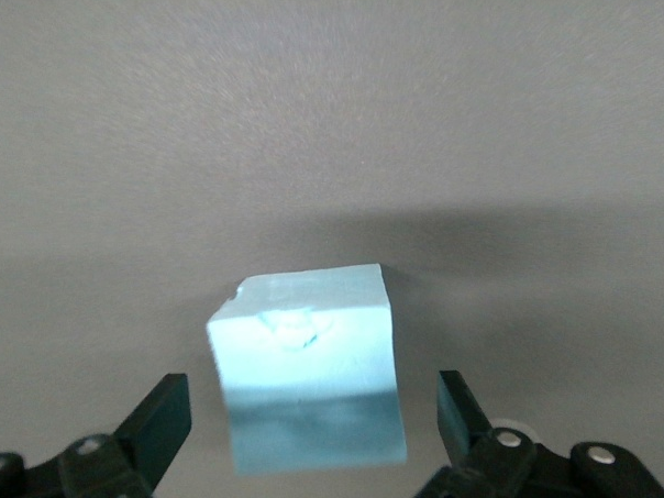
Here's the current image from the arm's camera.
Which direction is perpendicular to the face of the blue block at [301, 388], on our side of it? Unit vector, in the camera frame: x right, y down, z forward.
[-0.07, 0.17, -0.98]
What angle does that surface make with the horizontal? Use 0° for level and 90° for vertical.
2 deg
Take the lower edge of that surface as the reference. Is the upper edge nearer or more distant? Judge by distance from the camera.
nearer
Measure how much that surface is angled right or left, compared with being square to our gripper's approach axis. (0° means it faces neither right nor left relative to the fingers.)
3 deg left
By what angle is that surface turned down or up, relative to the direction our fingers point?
4 deg down
